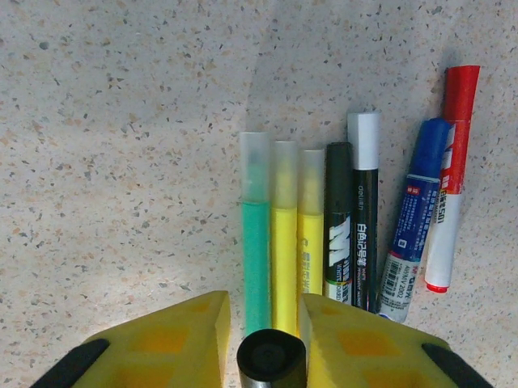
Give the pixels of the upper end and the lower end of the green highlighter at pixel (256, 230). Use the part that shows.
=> (254, 131) and (257, 334)
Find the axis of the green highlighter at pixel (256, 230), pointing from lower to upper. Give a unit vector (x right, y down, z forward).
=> x=-0.01, y=-0.97, z=-0.23
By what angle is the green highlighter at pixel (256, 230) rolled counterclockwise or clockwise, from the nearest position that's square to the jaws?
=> CCW by 1 degree.
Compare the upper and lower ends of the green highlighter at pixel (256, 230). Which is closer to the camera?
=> Upper.
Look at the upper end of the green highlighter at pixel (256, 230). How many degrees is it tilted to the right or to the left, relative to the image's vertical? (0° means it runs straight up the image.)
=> Left by 1 degree.
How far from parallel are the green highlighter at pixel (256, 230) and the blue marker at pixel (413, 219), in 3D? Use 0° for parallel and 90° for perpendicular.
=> 12 degrees.
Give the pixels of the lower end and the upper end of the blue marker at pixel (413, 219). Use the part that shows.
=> (389, 318) and (438, 118)
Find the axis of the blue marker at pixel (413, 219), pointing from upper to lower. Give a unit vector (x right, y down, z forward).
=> x=-0.17, y=0.98, z=0.14
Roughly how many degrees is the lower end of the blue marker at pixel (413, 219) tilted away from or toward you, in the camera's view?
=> Away by 8 degrees.
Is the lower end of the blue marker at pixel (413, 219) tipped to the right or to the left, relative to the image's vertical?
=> Left.
